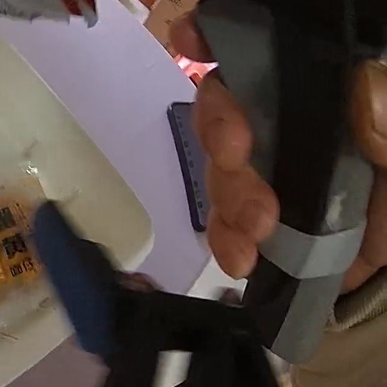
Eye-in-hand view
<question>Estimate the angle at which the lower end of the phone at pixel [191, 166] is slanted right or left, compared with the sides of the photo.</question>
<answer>11° right</answer>
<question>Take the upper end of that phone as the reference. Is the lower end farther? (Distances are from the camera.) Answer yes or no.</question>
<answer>no</answer>
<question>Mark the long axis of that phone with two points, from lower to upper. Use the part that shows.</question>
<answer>[201, 232] and [175, 101]</answer>
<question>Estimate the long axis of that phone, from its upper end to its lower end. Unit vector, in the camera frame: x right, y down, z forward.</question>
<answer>(0.21, 0.95, -0.22)</answer>
